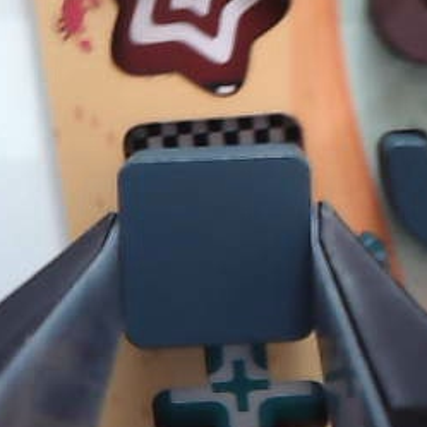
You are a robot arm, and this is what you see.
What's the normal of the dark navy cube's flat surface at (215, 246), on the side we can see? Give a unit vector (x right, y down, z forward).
(-0.04, 0.24, -0.97)
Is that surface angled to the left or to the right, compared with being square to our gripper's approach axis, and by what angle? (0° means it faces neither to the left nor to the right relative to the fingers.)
1 degree left
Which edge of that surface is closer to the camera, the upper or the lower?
upper
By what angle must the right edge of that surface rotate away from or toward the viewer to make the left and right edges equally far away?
turn it 2 degrees away from the viewer
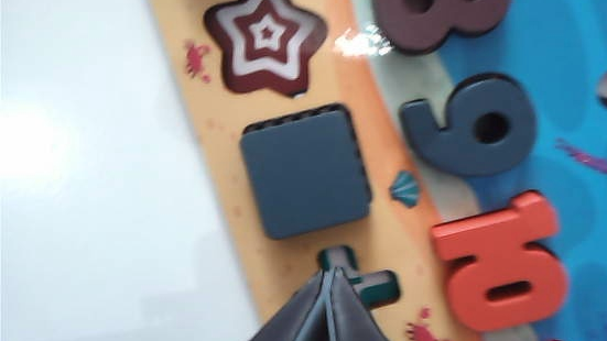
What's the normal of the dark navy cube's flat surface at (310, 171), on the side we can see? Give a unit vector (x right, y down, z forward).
(-0.07, 0.16, -0.98)
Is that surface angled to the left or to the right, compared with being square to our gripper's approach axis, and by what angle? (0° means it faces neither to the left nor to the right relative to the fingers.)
1 degree right
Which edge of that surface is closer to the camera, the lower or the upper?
upper
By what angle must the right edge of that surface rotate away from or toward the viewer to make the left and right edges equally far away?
turn it 3 degrees away from the viewer
